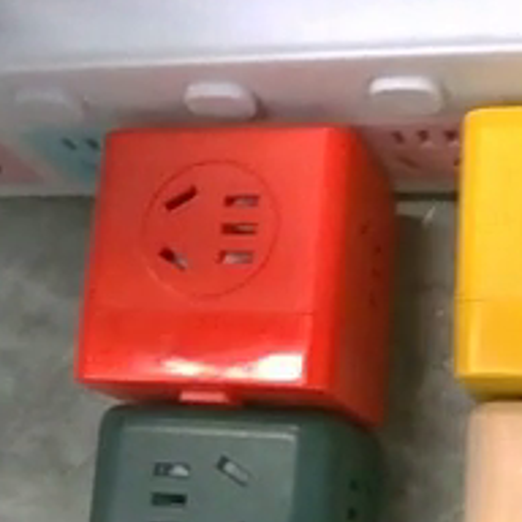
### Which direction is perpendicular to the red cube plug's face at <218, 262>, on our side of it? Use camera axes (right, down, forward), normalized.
(-0.29, -0.22, -0.93)

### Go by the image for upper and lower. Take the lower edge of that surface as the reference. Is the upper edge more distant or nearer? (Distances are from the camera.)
more distant

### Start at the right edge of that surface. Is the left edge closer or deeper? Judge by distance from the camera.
deeper

